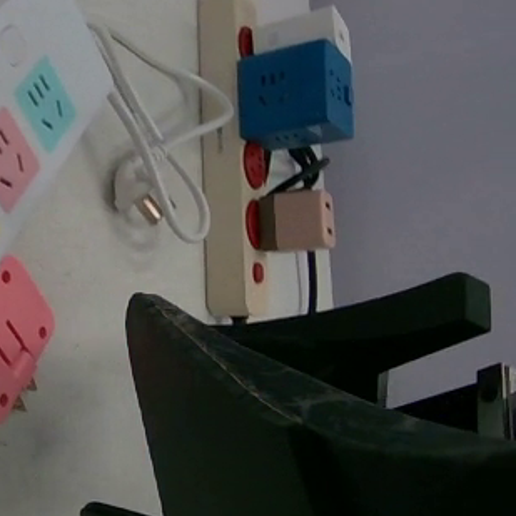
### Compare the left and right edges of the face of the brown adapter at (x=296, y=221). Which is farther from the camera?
Left

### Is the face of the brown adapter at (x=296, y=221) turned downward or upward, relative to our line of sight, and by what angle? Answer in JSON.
{"direction": "up", "degrees": 6}

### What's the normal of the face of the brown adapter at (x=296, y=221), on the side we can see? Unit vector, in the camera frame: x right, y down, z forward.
(-0.35, -0.06, -0.93)

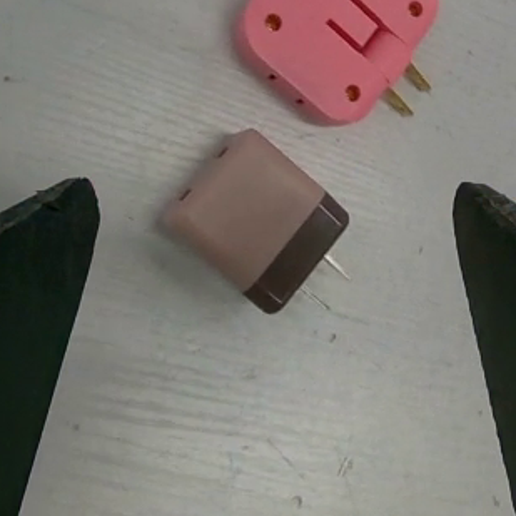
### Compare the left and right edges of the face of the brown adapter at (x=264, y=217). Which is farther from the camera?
Right

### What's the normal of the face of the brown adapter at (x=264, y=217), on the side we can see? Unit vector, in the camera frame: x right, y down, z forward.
(0.24, 0.08, -0.97)

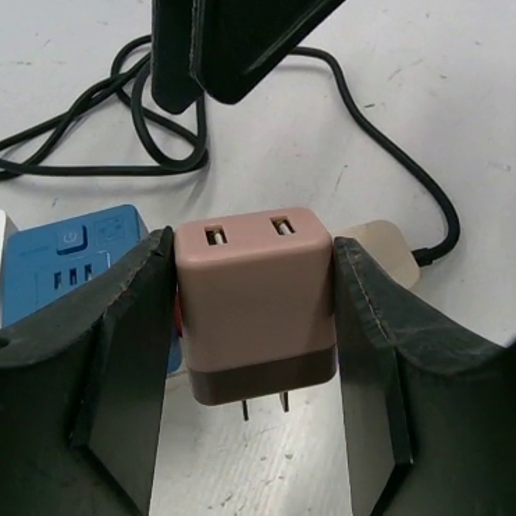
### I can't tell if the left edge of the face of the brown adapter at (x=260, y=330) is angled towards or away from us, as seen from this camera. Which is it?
Towards

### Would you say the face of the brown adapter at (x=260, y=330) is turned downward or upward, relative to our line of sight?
Down

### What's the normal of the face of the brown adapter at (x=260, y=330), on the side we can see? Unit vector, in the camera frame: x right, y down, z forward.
(0.19, 0.44, -0.88)

